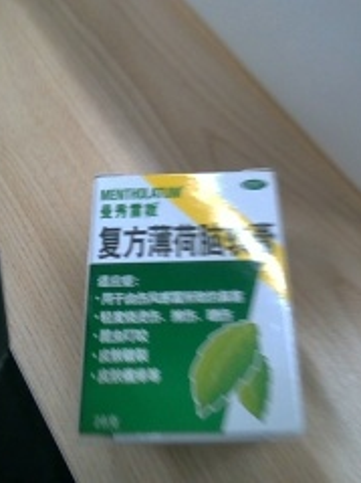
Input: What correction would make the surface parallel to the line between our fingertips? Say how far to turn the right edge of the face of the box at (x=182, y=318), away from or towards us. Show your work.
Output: Normal (right, down, forward): [-0.05, -0.37, -0.93]
Line between the fingertips: [1.00, 0.01, 0.03]
Result: Turn it 4 deg away from us
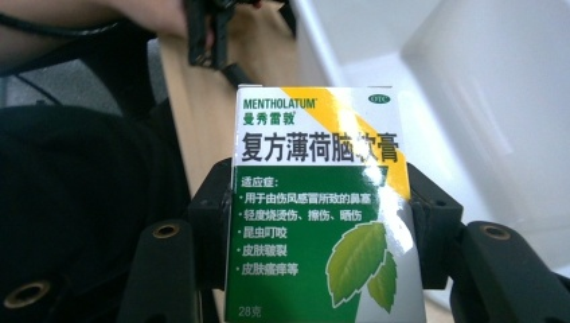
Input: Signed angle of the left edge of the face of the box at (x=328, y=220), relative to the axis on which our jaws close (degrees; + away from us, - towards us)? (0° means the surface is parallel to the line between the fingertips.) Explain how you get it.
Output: Normal (right, down, forward): [-0.01, -0.29, -0.96]
Line between the fingertips: [1.00, 0.01, 0.01]
Result: 1
